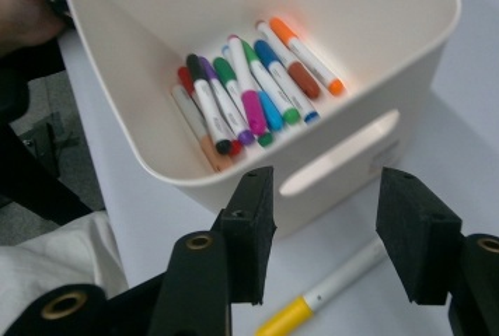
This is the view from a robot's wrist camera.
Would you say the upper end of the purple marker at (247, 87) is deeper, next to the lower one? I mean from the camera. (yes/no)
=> yes
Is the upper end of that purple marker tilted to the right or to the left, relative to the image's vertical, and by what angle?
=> to the left by 16 degrees
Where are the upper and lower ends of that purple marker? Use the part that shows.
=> (231, 35) and (260, 135)
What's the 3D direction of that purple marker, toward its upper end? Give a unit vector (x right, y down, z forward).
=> [-0.20, -0.81, 0.55]
